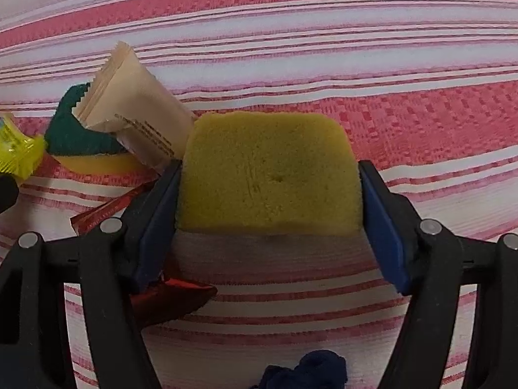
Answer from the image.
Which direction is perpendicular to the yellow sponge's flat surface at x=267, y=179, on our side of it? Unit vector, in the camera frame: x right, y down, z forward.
[-0.04, -0.38, -0.92]
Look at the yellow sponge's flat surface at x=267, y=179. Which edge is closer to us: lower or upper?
Lower.
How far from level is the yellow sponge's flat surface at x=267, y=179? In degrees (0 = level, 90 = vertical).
5 degrees.
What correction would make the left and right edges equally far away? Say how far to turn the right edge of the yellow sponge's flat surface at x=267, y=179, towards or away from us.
Turn it 1 degree away from us.
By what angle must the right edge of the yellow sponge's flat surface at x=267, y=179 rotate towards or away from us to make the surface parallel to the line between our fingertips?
Turn it 1 degree away from us.
